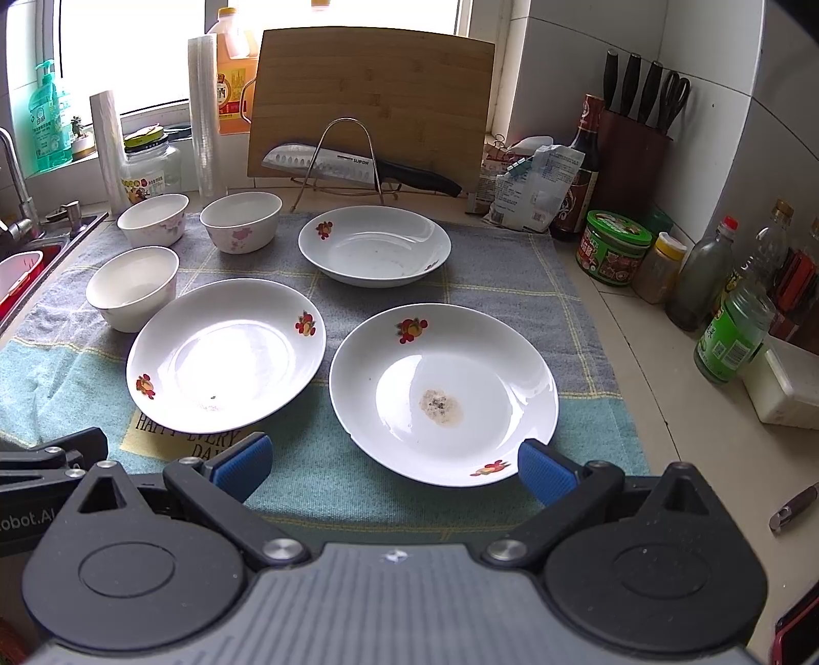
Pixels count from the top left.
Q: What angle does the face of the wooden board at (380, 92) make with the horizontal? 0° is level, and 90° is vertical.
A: 71 deg
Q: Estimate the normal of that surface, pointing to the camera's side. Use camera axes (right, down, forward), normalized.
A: [0.03, 0.40, -0.91]
